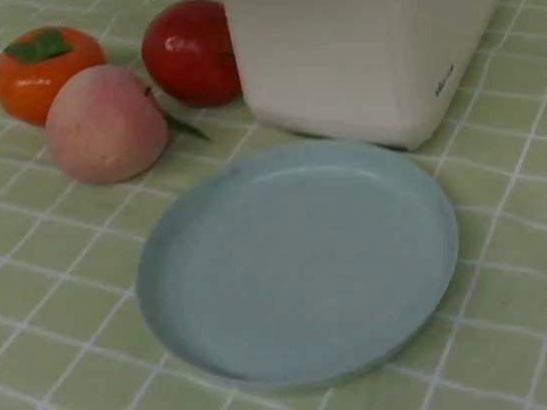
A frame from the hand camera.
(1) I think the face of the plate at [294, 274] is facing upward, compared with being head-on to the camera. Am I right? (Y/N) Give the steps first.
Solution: Normal (right, down, forward): (-0.21, -0.71, -0.67)
Result: Y
